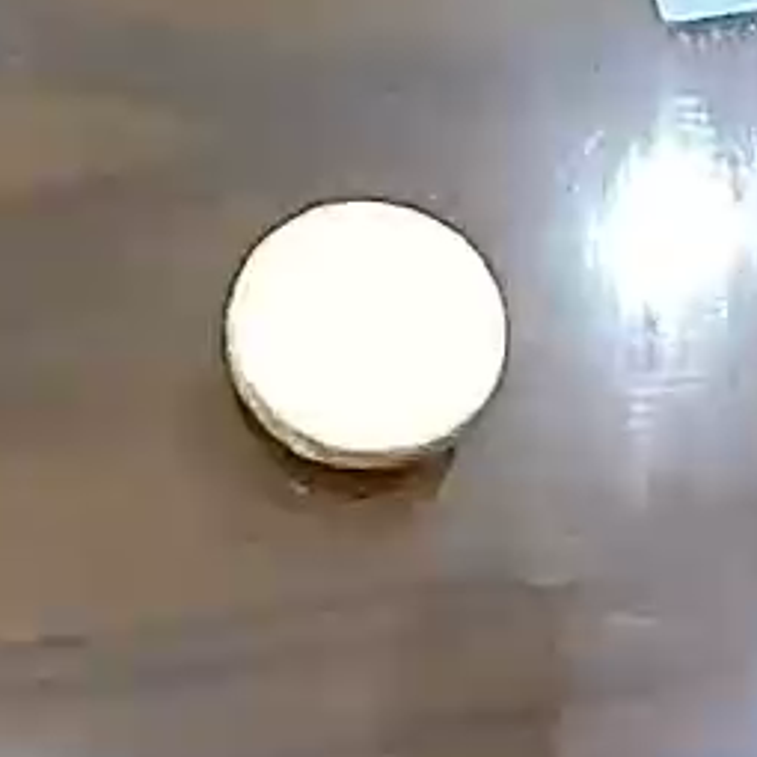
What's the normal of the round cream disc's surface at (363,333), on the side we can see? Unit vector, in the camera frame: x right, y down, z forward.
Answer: [0.12, -0.38, -0.92]
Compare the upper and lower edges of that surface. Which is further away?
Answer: upper
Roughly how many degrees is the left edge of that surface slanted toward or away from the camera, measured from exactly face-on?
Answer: toward by 7 degrees
